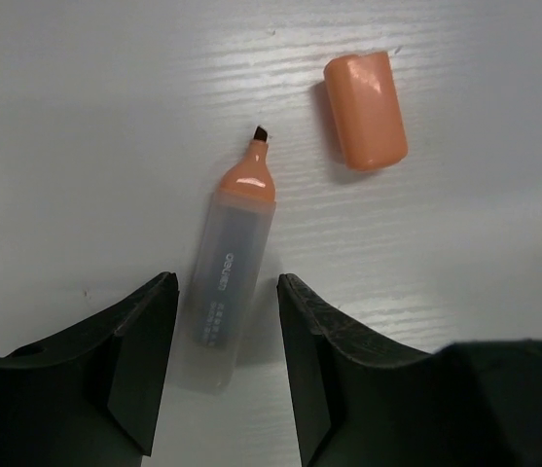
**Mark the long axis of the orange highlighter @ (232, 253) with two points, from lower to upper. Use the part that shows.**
(204, 383) and (260, 127)

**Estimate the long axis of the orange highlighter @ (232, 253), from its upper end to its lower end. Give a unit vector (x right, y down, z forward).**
(-0.22, 0.97, 0.12)

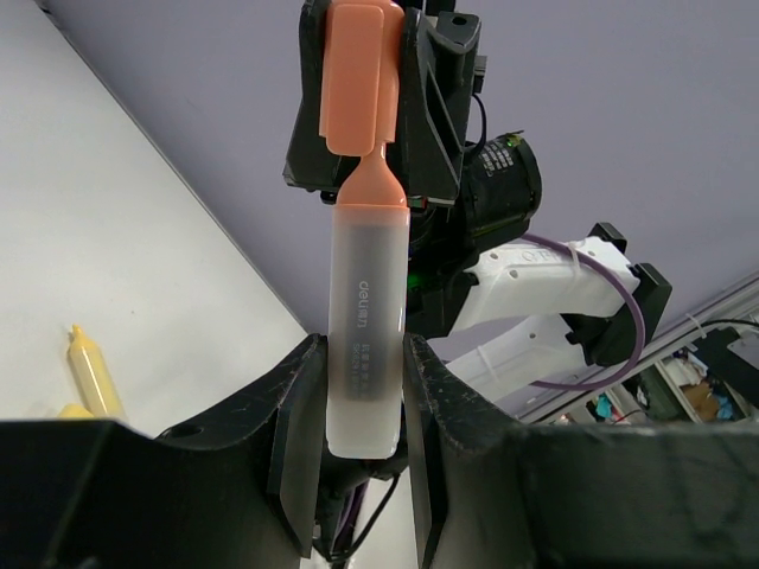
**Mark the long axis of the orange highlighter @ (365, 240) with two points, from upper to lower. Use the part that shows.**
(360, 0) and (370, 458)

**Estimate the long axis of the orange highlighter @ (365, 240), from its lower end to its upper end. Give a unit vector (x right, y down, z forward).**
(-0.02, -1.00, -0.10)

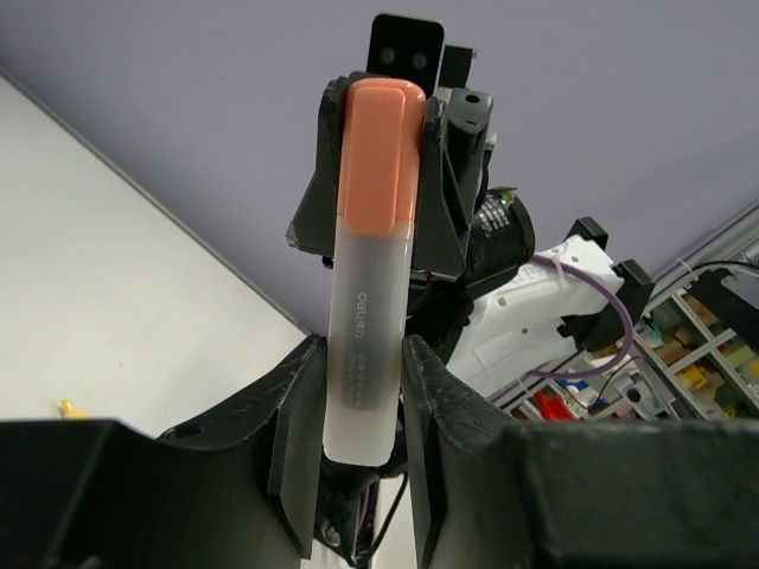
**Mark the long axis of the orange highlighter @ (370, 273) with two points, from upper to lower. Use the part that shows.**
(392, 78) and (349, 464)

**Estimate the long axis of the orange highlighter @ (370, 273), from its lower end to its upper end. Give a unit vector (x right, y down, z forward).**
(0.11, -0.98, -0.19)

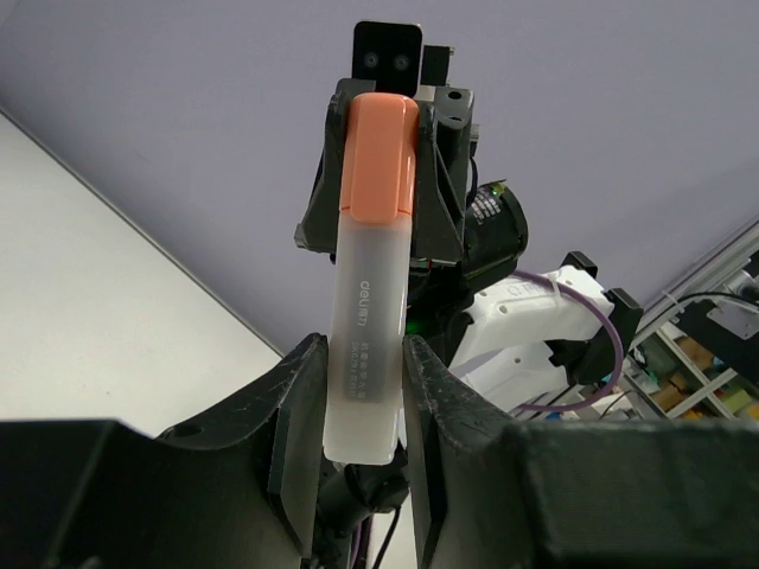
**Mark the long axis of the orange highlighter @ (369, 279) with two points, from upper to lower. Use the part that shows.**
(381, 92) and (358, 463)

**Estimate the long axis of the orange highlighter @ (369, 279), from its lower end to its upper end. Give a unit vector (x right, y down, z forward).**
(0.06, -1.00, -0.01)

